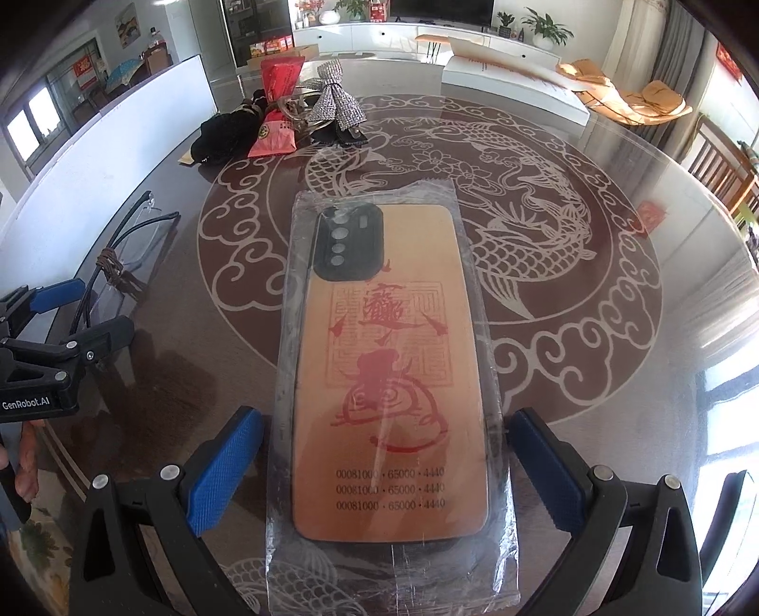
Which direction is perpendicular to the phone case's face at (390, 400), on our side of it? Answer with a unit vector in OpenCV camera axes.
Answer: x=-0.04, y=-0.48, z=-0.88
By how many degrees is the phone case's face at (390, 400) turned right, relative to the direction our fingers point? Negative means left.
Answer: -2
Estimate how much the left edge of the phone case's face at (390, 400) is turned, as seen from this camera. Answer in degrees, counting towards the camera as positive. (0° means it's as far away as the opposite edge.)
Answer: 0
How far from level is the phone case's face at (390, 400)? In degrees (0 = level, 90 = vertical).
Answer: 1°
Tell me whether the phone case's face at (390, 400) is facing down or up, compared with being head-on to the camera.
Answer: Up
